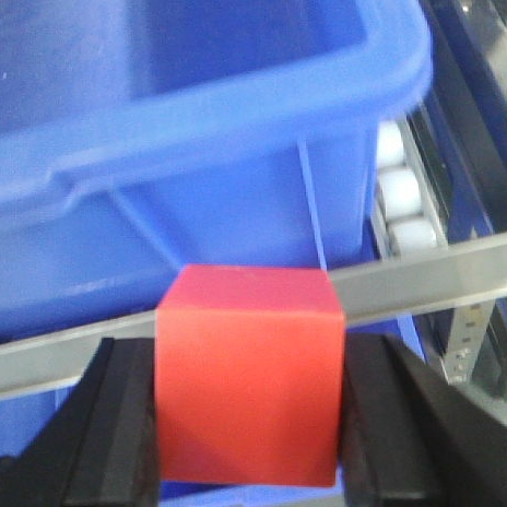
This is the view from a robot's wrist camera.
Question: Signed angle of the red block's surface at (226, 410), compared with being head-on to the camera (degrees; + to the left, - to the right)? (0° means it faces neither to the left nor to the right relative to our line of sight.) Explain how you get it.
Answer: Normal (right, down, forward): x=0.04, y=0.24, z=-0.97
Result: 0

